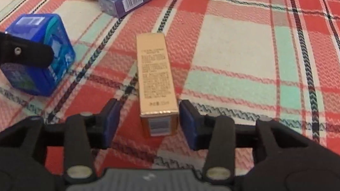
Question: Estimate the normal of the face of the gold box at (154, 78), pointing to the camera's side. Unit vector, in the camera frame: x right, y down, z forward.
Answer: (-0.04, -0.58, -0.81)

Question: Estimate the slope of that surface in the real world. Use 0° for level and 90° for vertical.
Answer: 1°

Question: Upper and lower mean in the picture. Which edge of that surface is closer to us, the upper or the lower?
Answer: lower

